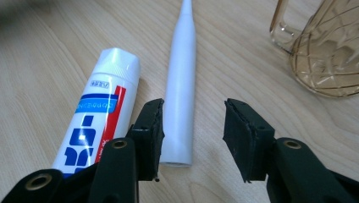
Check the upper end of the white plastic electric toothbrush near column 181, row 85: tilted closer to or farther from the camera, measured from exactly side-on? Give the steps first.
Ends: upper column 186, row 0; lower column 176, row 165
Axis, lower to upper (right, down, forward): x=0.05, y=-0.89, z=0.45
Result: farther from the camera
